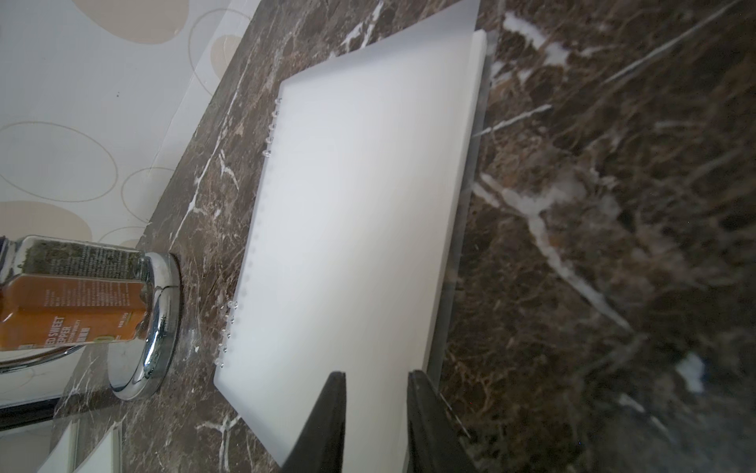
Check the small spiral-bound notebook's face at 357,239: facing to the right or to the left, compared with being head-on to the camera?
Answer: left
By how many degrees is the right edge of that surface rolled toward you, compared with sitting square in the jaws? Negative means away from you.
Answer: 35
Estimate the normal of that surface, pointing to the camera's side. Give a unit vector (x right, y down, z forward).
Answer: (-0.56, -0.18, -0.81)
